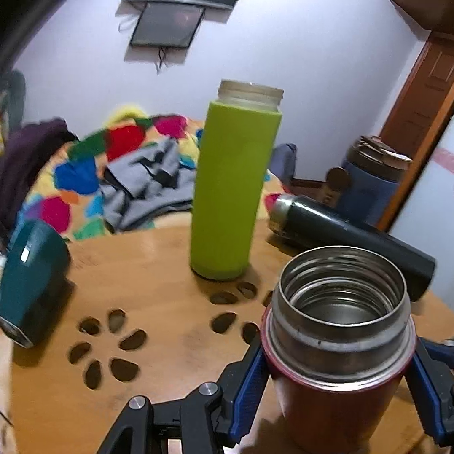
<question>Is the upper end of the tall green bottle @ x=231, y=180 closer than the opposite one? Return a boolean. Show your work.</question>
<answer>Ends: upper x=254, y=84; lower x=220, y=280
Axis, lower to upper (right, down, forward): (0.09, -0.86, -0.50)
Result: True</answer>
